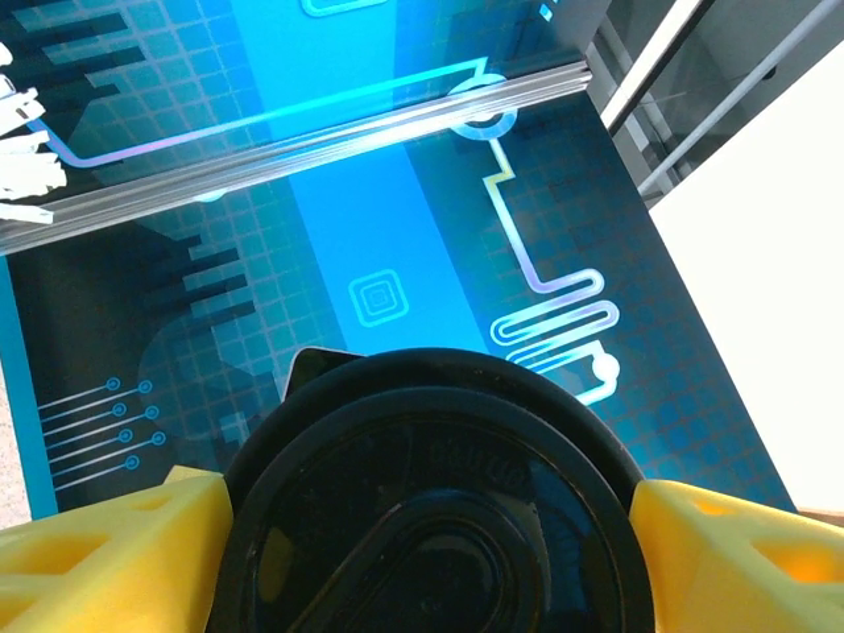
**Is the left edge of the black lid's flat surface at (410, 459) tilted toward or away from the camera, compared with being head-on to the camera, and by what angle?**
away from the camera by 1°

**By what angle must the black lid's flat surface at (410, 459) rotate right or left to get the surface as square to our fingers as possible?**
turn it left by 1°

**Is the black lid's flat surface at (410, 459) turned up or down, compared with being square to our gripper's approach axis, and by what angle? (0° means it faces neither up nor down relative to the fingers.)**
up by 38°

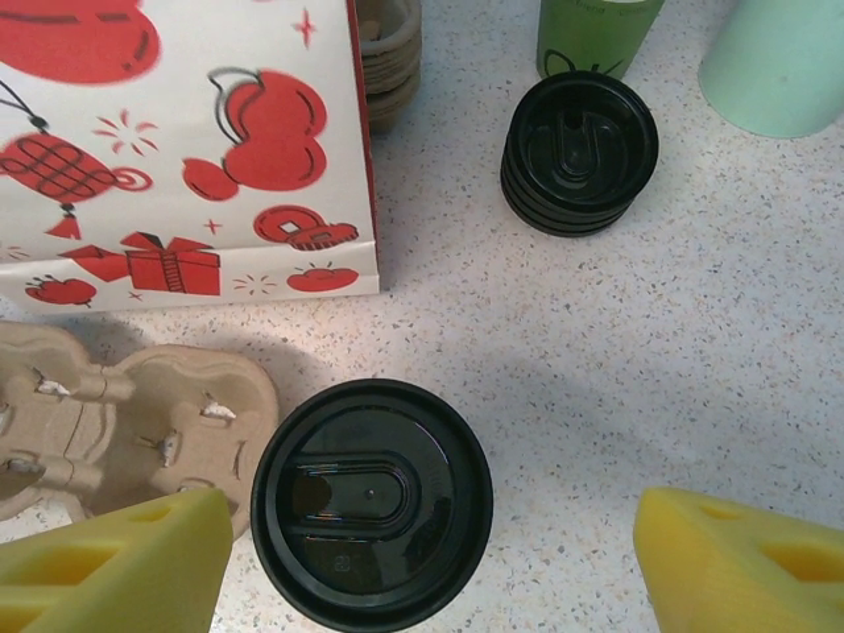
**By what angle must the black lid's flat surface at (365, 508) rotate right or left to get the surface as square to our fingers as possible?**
turn it right by 2°

